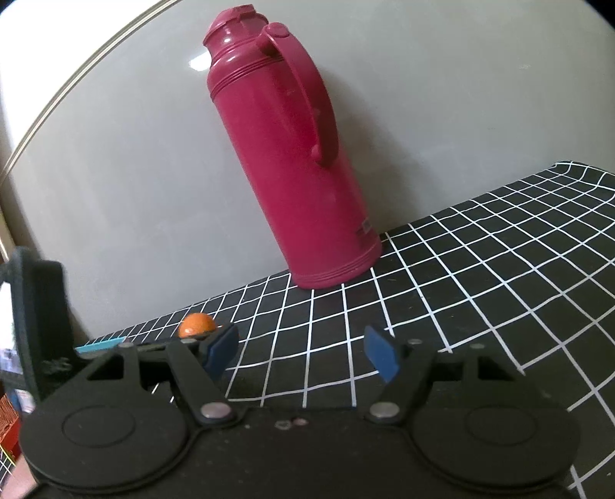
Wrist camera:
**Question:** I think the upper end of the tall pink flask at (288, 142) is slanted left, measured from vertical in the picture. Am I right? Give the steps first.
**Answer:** Ends: upper (227, 9); lower (343, 282)
Result: yes

